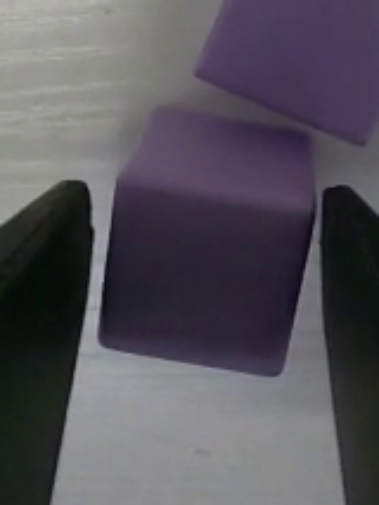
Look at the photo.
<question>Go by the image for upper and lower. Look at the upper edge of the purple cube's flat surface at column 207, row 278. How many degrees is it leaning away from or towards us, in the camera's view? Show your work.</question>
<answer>Normal (right, down, forward): (-0.11, 0.45, -0.89)
Result: towards us by 28°</answer>
